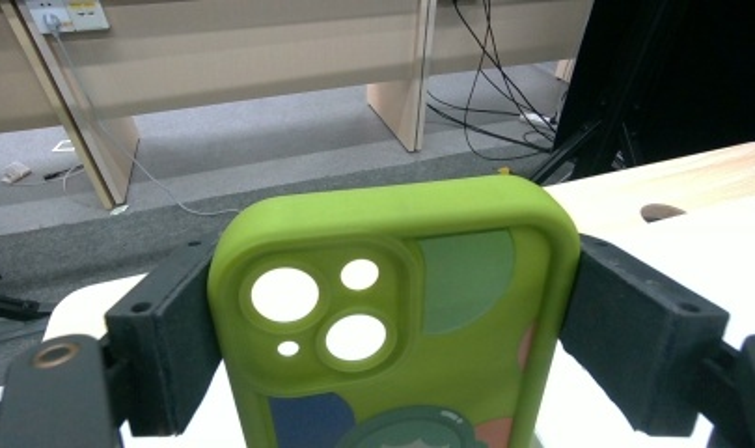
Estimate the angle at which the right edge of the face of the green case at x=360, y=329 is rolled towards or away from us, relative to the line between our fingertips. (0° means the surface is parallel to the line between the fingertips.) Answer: 7° away
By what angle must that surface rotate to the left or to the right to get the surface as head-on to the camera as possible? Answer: turn it 10° left
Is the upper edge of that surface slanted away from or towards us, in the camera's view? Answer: towards
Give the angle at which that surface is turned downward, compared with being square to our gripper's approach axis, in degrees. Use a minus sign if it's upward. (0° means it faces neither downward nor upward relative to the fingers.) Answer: 7
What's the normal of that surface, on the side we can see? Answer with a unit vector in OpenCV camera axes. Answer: [0.17, 0.42, -0.89]
